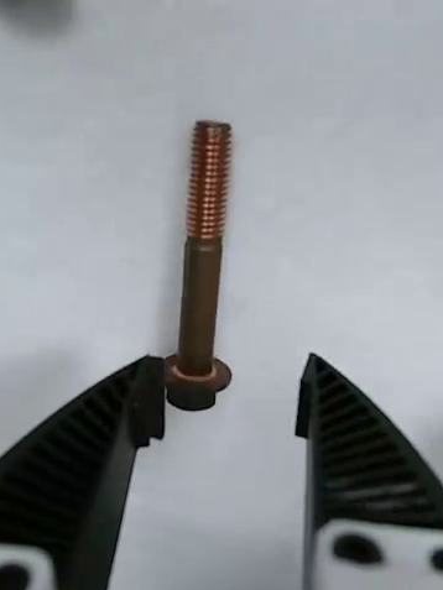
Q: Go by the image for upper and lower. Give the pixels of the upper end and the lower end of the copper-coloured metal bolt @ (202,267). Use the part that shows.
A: (212,121) and (193,409)
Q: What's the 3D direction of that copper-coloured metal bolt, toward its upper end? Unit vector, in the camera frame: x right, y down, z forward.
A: x=0.07, y=-0.94, z=-0.33
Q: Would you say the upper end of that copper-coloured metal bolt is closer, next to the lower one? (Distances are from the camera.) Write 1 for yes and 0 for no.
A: 1
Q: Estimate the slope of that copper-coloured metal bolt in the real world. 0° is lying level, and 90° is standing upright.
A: 4 degrees.
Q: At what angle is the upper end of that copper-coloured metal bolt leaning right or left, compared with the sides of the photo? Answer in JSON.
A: {"direction": "right", "degrees": 4}
